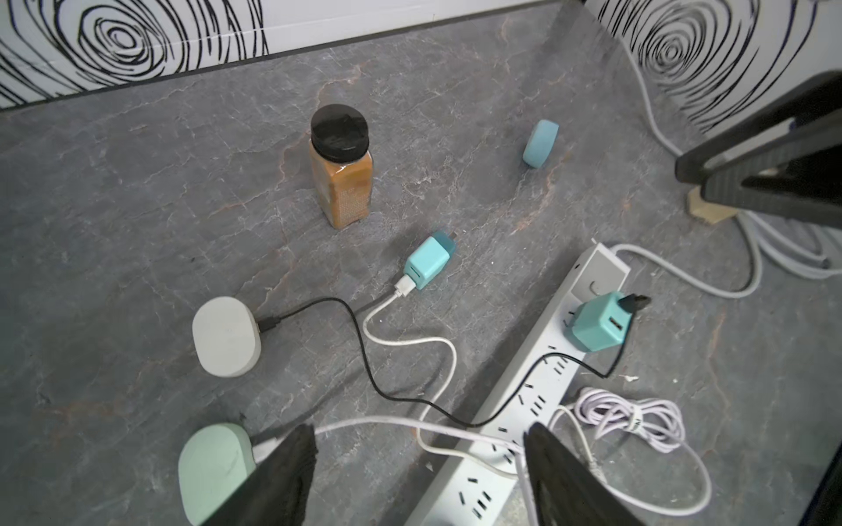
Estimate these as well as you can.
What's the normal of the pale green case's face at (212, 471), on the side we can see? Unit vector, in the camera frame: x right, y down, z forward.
[0.12, -0.37, -0.92]
